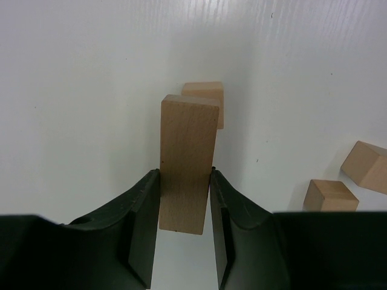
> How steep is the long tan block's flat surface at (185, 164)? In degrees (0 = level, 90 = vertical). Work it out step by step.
Normal (right, down, forward): (-0.11, 0.40, -0.91)
Up: (-0.06, 0.42, -0.91)
Result: 3°
